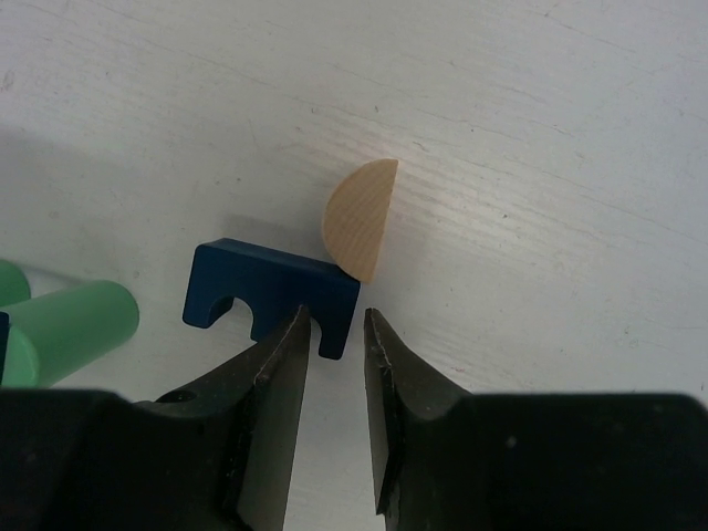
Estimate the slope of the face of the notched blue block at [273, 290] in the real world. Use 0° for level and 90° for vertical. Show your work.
Normal (right, down, forward): x=-0.02, y=0.16, z=-0.99
Up: x=0.00, y=0.13, z=-0.99
Result: 2°
